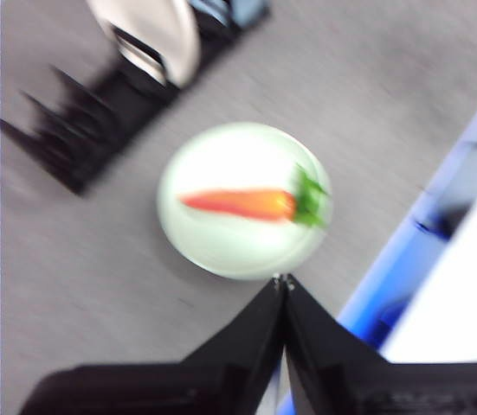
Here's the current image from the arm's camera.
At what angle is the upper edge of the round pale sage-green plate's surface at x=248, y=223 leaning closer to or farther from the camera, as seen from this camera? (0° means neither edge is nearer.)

farther from the camera by 20°

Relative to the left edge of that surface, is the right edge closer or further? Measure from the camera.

closer

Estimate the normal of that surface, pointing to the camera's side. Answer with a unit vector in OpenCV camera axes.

(-0.18, -0.37, -0.91)

